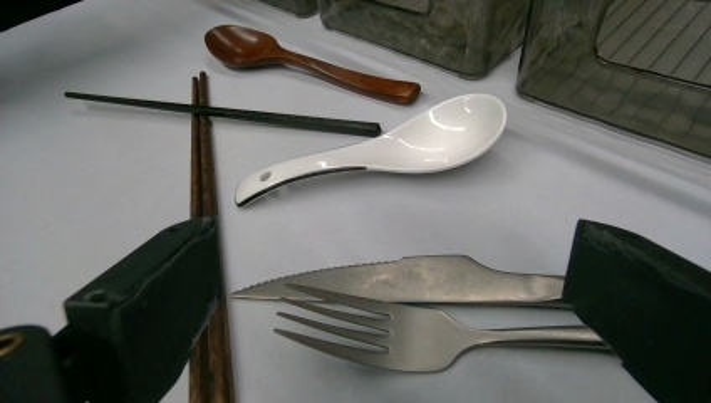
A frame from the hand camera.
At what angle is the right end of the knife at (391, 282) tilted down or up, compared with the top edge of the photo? 0 degrees
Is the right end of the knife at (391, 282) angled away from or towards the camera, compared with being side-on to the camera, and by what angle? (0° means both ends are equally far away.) 8 degrees towards
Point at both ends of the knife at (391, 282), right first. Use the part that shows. (562, 281) and (233, 282)
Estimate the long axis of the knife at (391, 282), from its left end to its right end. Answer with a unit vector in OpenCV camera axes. [0.98, -0.05, -0.21]
